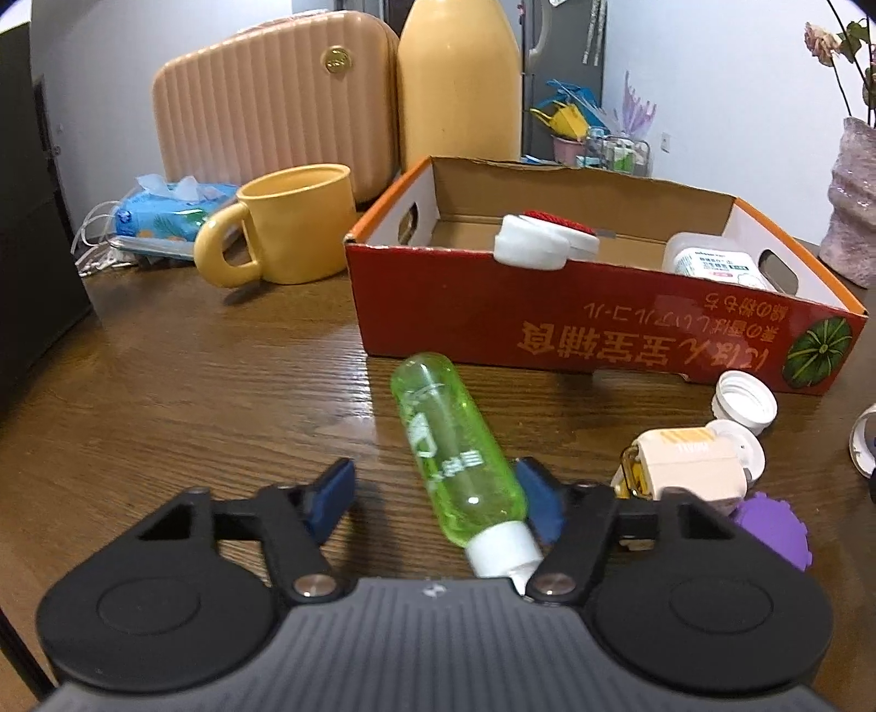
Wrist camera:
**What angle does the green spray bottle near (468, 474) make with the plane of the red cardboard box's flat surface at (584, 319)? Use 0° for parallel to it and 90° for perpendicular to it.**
61°

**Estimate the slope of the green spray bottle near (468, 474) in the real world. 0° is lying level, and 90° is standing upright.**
6°

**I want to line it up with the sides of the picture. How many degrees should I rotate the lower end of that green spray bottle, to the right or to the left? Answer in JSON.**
{"turn": "left", "degrees": 24}

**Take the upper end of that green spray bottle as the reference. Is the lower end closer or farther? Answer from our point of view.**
Closer

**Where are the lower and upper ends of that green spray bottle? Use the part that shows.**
(522, 593) and (415, 355)

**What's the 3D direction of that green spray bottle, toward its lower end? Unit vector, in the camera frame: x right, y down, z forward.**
(0.33, 0.67, -0.67)

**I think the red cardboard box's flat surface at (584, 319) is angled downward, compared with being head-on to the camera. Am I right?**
Yes

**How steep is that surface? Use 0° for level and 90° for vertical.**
87°

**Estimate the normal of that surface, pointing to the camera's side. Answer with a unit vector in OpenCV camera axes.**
(-0.16, 0.66, -0.73)

